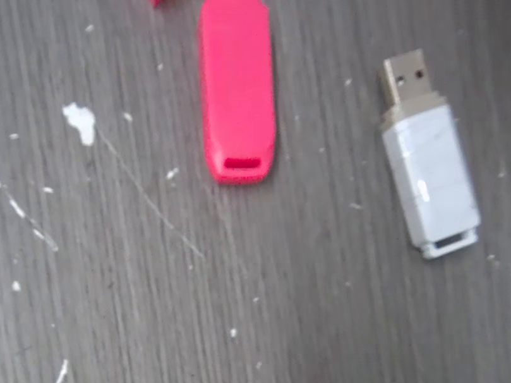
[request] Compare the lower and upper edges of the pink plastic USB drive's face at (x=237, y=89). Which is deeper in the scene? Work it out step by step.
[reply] Normal (right, down, forward): (0.32, -0.32, -0.89)
Result: the upper edge
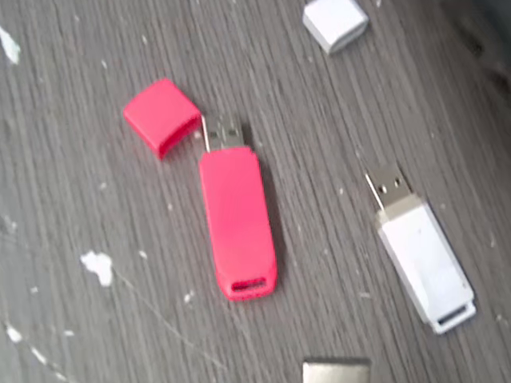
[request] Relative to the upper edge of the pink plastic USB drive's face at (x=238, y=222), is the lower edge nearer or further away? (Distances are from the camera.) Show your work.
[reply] Normal (right, down, forward): (0.04, -0.33, -0.94)
Result: nearer
